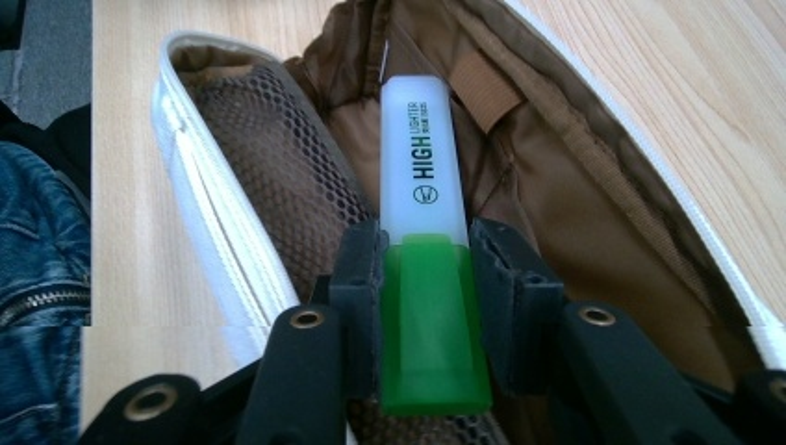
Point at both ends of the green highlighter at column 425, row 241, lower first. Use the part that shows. column 437, row 414 and column 413, row 75
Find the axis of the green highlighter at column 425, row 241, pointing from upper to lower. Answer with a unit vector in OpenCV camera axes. [0.02, 0.84, -0.54]
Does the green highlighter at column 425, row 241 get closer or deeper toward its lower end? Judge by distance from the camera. closer
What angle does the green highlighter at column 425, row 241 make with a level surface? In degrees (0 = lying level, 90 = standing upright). 12°
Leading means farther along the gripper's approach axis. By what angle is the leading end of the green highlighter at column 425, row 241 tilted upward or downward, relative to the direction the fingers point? 39° up
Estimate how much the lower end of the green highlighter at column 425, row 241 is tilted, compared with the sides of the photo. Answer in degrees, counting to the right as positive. 4
